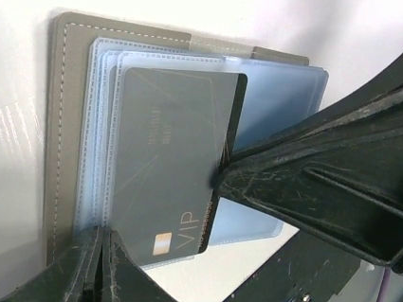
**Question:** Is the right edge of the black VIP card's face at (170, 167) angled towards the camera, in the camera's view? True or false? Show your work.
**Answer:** Normal (right, down, forward): [0.60, 0.33, -0.73]
Result: false

